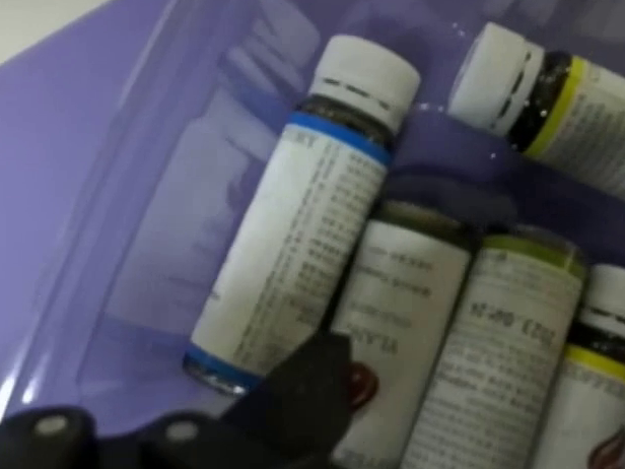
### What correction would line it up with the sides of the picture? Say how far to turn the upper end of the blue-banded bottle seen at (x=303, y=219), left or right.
Turn it left by 26°

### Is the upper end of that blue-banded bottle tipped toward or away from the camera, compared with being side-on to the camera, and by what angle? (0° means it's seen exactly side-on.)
Away by 5°

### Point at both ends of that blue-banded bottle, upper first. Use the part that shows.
(x=387, y=48) and (x=219, y=389)

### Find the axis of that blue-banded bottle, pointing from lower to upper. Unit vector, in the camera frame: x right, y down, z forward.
(0.44, -0.90, 0.07)

